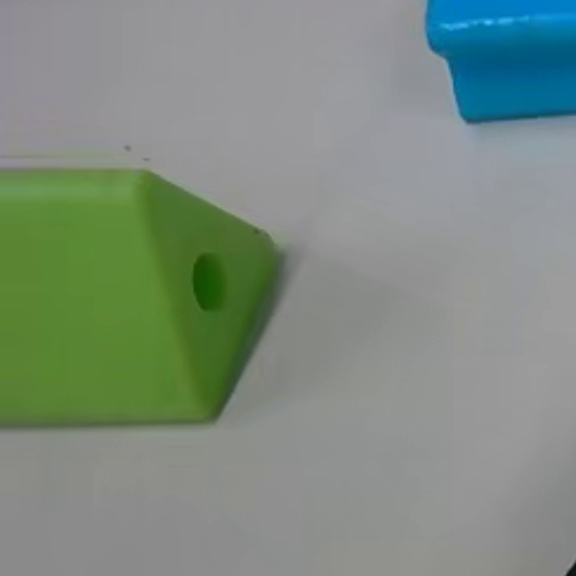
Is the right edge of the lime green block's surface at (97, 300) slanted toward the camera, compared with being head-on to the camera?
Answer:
yes
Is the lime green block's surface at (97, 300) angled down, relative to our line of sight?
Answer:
yes
